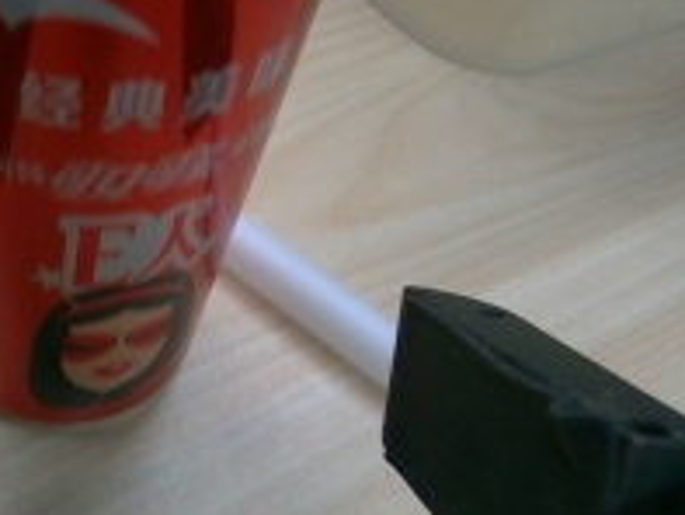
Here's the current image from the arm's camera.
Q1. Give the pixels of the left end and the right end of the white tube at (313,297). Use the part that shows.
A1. (228,233) and (403,366)

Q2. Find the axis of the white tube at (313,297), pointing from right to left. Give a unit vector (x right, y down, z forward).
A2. (-0.78, -0.59, 0.21)

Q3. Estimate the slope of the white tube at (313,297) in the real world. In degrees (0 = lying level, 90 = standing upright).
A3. 3°

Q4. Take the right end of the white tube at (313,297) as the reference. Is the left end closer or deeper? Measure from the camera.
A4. deeper

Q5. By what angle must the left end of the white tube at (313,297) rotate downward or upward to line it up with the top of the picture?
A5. turn it 37° down

